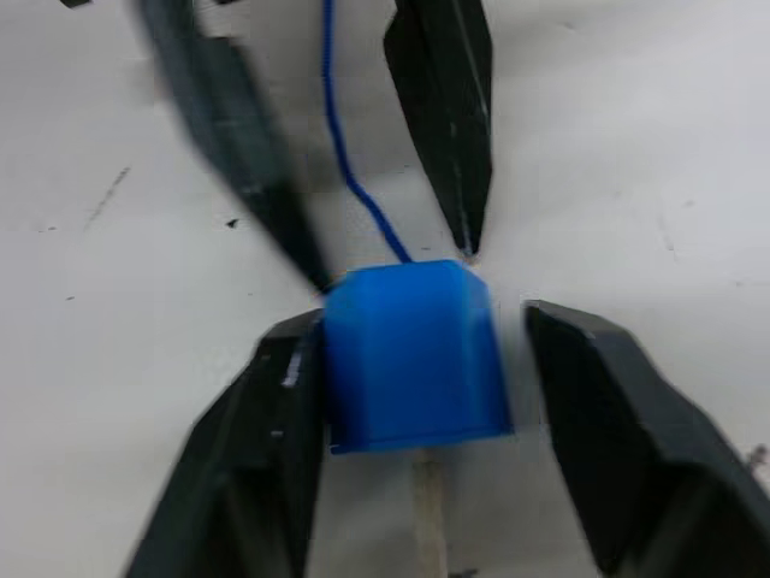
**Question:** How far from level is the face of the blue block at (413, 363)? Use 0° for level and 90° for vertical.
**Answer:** 3°.

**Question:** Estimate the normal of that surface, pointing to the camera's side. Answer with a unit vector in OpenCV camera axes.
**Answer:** (-0.04, -0.27, -0.96)

